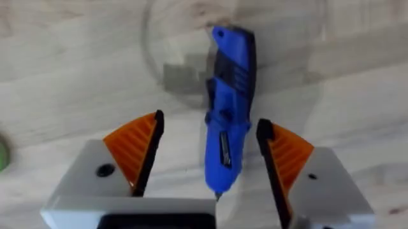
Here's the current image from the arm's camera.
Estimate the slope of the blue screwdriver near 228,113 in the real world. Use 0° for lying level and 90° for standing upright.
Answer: 4°
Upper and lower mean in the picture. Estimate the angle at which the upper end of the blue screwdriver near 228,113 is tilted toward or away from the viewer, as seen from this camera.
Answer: 23° toward
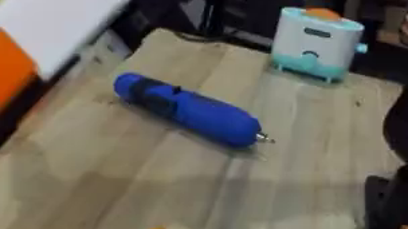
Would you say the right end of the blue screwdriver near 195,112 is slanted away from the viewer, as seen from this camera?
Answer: No
